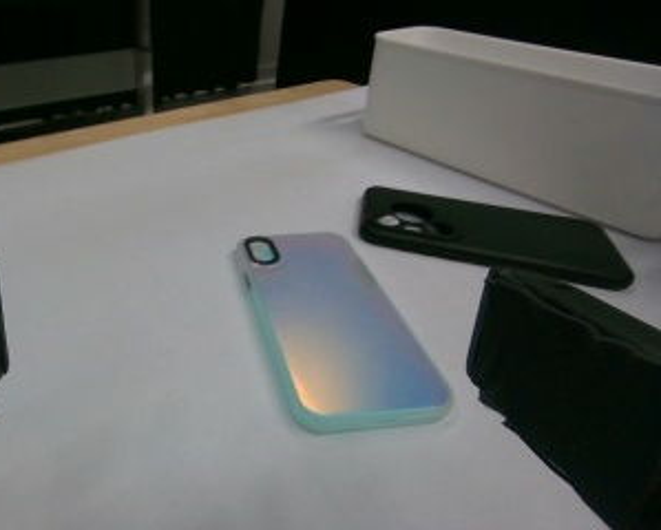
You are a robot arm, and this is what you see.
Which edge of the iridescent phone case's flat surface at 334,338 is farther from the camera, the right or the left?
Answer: right
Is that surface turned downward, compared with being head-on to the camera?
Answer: no
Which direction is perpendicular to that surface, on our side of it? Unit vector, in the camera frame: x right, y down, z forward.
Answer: (0.22, -0.81, -0.54)
